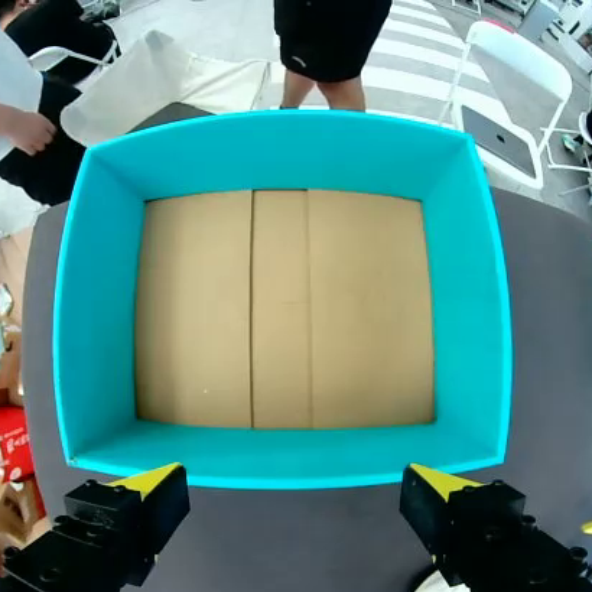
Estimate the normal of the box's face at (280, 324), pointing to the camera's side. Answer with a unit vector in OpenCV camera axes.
(0.01, -0.18, -0.98)

